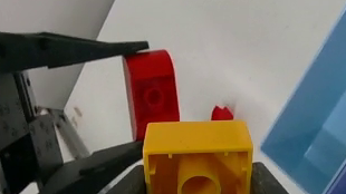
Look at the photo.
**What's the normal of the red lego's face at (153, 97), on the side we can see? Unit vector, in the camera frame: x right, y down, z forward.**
[0.31, 0.11, -0.95]

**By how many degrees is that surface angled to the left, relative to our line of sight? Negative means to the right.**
-16

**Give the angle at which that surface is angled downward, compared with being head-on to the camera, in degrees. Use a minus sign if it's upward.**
7

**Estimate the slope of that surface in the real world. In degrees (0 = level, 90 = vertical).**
69°.

